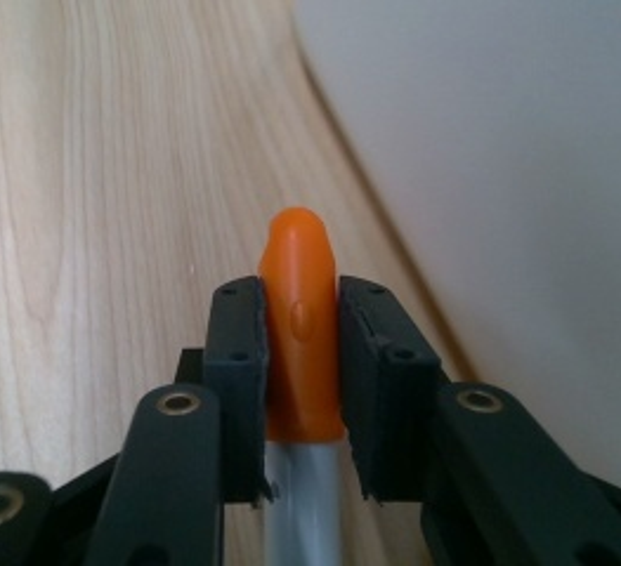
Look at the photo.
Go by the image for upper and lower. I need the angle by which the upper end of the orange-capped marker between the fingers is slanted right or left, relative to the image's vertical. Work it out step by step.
Ends: upper (x=297, y=208); lower (x=308, y=441)
Result: 3° left
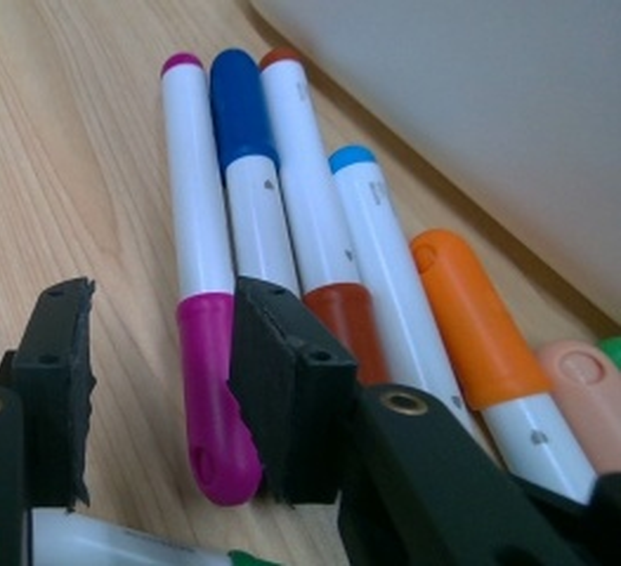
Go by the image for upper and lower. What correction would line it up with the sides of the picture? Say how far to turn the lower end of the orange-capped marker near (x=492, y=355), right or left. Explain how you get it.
Ends: lower (x=563, y=505); upper (x=434, y=228)
Result: turn it 25° left
